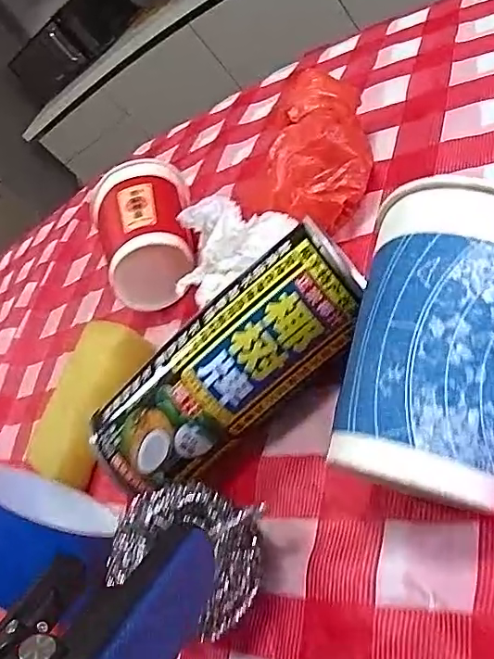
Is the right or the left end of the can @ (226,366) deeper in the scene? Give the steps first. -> Ends: right (349,260); left (111,478)
Axis, left to right (right, down, forward): x=0.73, y=-0.64, z=-0.24
Result: Left.
